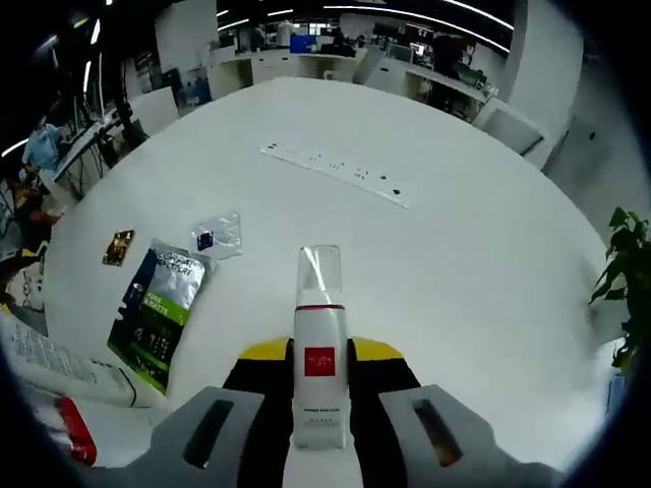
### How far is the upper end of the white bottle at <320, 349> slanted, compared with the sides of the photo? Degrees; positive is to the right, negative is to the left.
0

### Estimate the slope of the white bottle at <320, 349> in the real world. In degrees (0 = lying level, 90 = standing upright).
1 degree

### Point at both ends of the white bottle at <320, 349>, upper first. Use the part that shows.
<321, 246> and <320, 449>

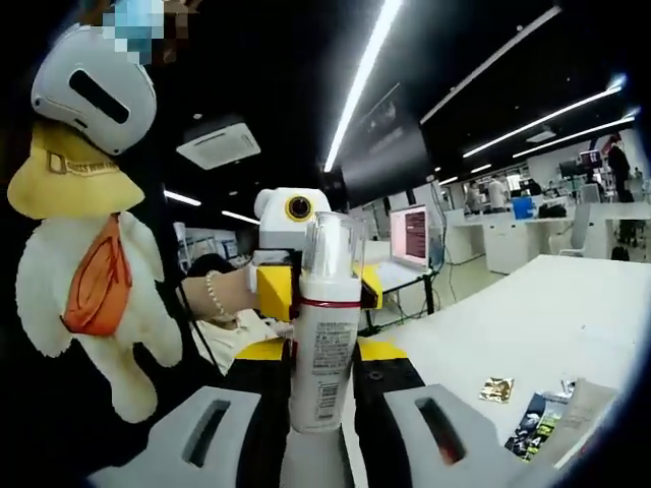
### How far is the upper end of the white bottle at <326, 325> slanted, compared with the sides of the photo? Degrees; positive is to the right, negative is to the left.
7

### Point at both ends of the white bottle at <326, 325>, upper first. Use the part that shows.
<338, 213> and <311, 433>

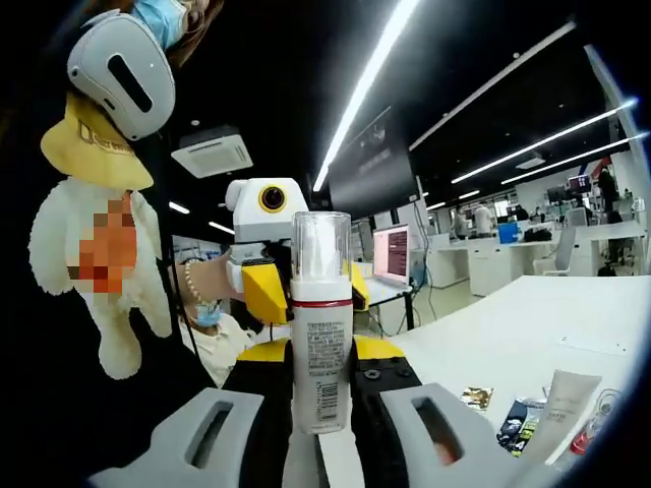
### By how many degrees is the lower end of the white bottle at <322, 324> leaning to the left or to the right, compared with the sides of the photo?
0 degrees

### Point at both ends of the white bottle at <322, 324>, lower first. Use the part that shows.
<322, 433> and <321, 212>

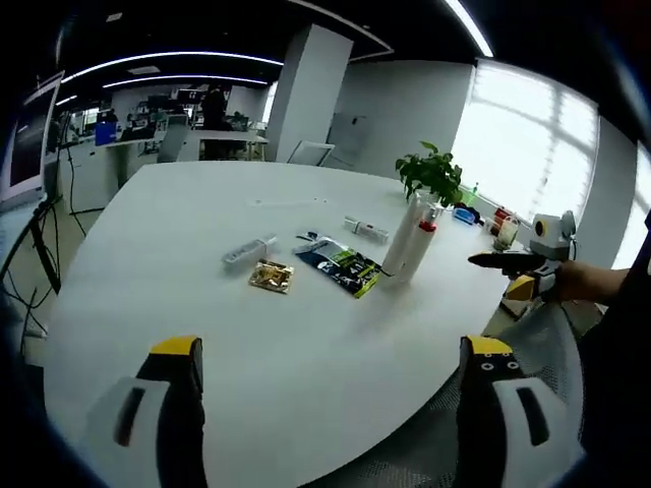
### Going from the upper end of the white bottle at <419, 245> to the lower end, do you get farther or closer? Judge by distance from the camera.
farther

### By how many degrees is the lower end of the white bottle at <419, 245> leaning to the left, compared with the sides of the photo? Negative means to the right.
22

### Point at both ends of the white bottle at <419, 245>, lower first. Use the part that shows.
<402, 283> and <433, 207>

